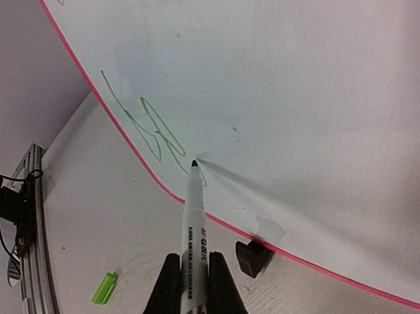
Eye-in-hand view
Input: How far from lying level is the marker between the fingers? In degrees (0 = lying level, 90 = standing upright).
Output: 18°
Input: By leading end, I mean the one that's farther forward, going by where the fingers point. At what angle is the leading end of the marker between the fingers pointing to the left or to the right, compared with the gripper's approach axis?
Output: 0°
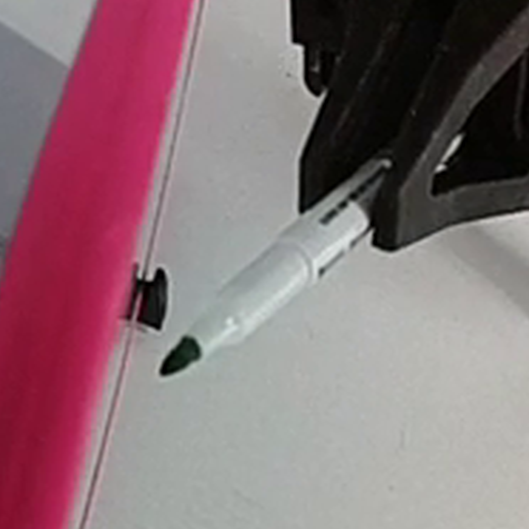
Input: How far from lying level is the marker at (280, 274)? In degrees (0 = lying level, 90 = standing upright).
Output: 7°
